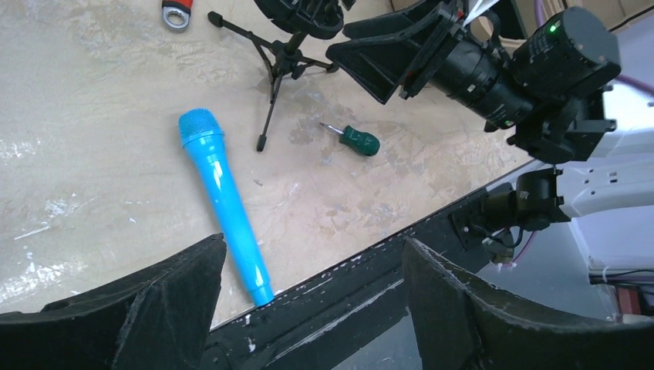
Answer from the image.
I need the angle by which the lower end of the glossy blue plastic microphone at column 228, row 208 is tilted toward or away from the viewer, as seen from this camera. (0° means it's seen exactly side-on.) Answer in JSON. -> {"direction": "away", "degrees": 1}
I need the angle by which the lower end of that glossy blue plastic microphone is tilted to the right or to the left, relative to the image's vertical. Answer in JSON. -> {"direction": "right", "degrees": 21}
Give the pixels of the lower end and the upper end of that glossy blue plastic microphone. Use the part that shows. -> column 266, row 303 and column 191, row 110
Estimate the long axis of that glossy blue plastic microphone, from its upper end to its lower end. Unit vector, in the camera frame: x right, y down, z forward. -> [0.35, 0.94, 0.05]
